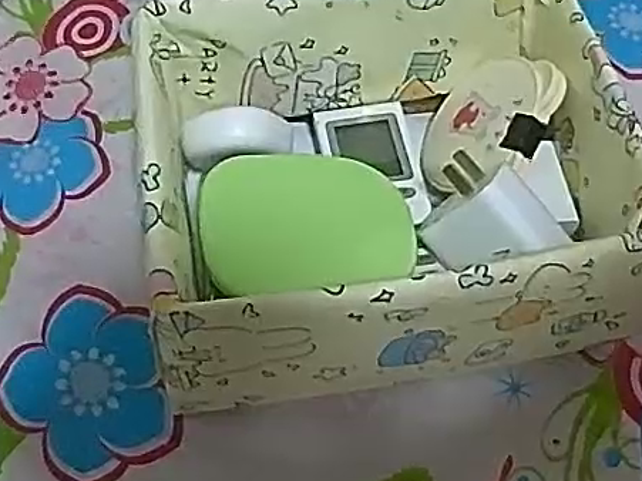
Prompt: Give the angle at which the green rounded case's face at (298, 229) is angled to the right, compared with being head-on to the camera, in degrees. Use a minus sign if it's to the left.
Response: 14

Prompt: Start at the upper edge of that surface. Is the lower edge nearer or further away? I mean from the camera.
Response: Nearer

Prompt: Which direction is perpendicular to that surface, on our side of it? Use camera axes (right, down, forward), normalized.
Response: [0.23, -0.51, -0.83]

